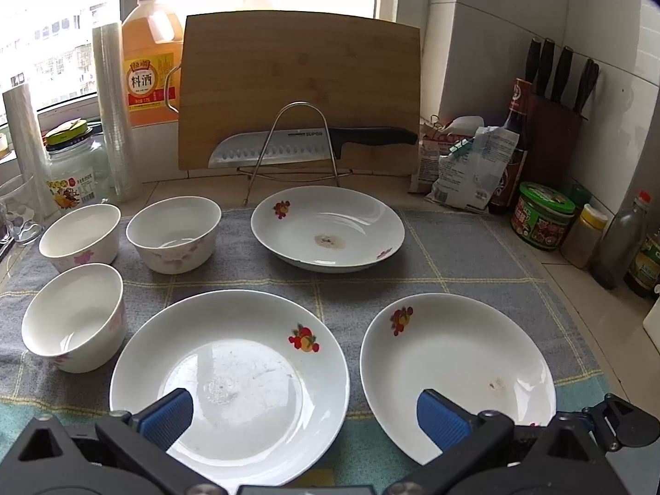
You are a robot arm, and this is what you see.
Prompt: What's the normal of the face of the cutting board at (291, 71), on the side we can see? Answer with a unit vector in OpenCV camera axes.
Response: x=0.17, y=0.23, z=-0.96

